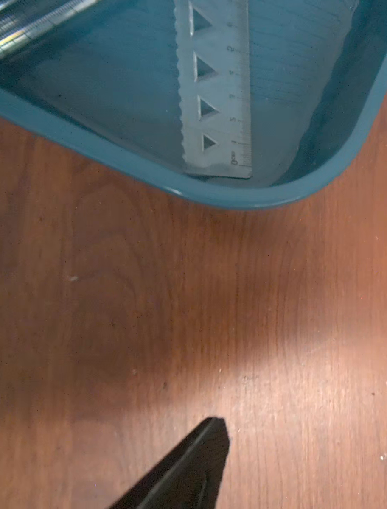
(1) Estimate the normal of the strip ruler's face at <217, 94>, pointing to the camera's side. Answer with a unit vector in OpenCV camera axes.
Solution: [-0.10, -0.02, -1.00]
